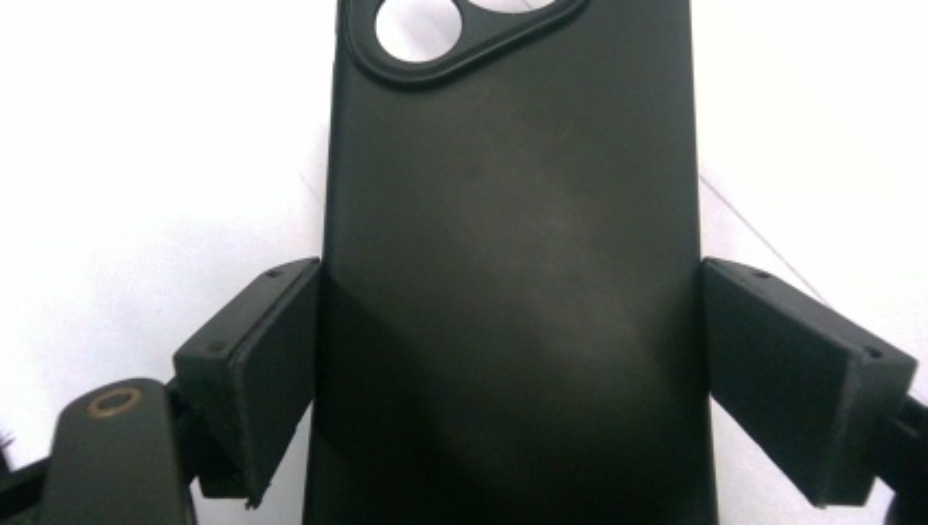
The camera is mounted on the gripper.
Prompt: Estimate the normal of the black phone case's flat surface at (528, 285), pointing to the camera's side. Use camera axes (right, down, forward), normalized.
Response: (0.01, -0.11, -0.99)

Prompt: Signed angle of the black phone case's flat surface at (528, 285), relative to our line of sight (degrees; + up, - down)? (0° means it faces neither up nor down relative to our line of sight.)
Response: 3

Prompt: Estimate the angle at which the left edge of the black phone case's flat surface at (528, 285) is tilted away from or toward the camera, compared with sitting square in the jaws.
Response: 0 degrees

